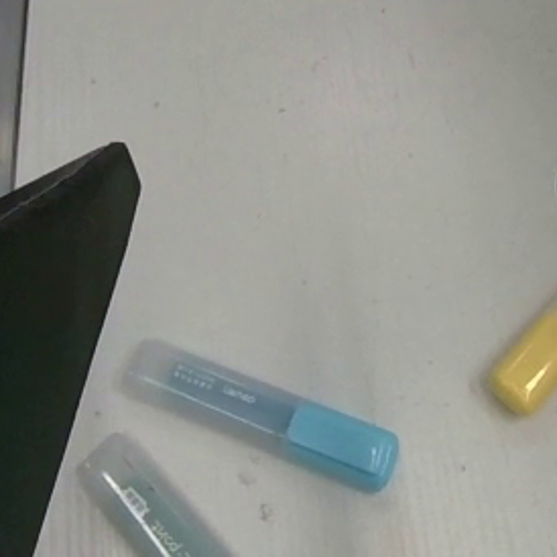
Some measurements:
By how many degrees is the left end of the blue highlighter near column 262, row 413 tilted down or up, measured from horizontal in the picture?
22° up
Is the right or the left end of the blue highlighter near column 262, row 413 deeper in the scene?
left
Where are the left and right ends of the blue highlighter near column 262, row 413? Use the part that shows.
column 130, row 359 and column 394, row 466
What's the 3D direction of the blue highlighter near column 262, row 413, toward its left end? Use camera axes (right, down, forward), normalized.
[-0.90, -0.33, 0.29]
